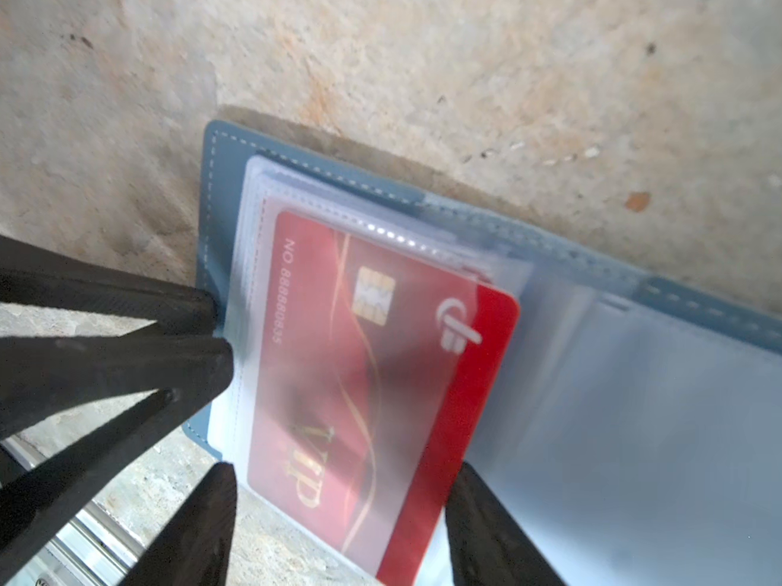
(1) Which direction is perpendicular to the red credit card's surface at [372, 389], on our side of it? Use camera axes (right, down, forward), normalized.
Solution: x=-0.32, y=0.34, z=-0.88
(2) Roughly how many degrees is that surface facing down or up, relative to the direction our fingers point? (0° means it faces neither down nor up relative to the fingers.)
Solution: 10 degrees up.
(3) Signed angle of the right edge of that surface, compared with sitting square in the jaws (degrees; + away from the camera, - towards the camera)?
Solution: -27
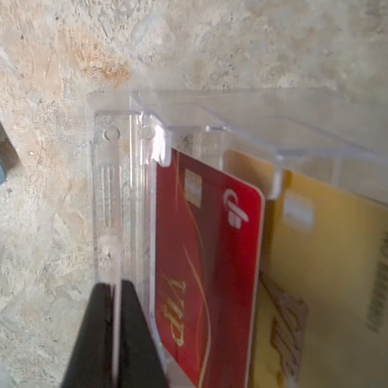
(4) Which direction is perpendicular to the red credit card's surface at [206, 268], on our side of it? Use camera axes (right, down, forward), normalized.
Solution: x=-0.69, y=0.28, z=-0.66
